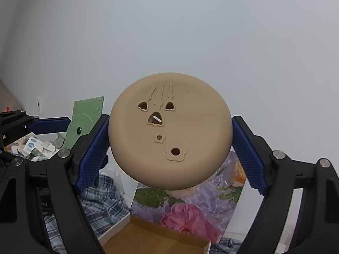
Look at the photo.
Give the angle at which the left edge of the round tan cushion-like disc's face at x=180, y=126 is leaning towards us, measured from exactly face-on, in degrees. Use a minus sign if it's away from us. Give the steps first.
Normal (right, down, forward): x=0.01, y=-0.35, z=-0.93
Result: 4
